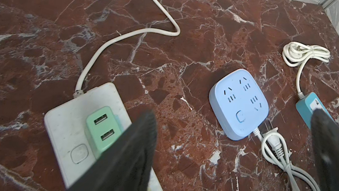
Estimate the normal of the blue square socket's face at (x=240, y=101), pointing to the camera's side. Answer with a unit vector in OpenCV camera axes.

x=0.26, y=-0.30, z=-0.92

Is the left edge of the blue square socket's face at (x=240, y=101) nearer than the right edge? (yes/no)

Yes

